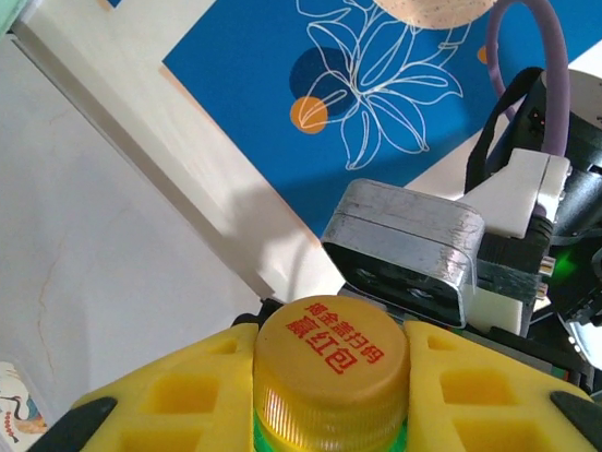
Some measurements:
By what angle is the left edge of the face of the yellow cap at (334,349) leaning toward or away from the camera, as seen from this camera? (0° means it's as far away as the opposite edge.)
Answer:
0 deg.
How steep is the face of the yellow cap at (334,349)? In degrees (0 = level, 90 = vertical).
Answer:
49 deg.
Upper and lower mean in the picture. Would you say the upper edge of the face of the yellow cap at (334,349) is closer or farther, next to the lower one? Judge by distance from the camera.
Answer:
Farther.
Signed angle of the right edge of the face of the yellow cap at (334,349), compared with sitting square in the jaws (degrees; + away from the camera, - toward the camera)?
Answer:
1
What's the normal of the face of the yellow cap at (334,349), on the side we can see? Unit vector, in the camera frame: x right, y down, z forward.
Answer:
(-0.03, -0.89, -0.45)
